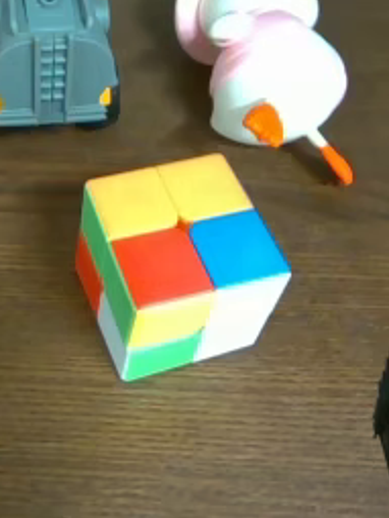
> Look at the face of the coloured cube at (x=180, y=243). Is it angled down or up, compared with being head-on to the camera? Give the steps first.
Normal (right, down, forward): x=0.19, y=-0.51, z=-0.84
Result: Up.
